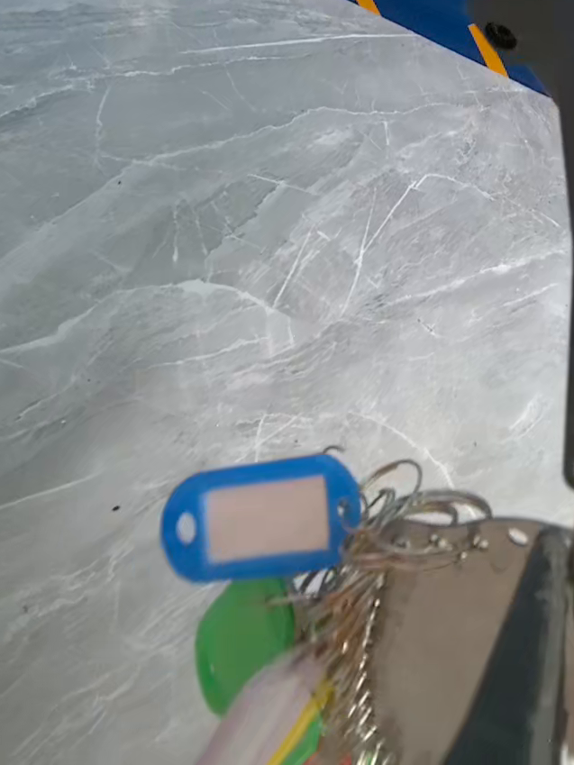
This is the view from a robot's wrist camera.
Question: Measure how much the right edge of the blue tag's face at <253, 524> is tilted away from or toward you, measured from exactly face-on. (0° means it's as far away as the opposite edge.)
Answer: 37 degrees toward me

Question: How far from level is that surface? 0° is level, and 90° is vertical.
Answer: 51 degrees

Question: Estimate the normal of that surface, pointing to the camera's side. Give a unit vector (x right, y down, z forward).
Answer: x=-0.57, y=0.06, z=-0.82

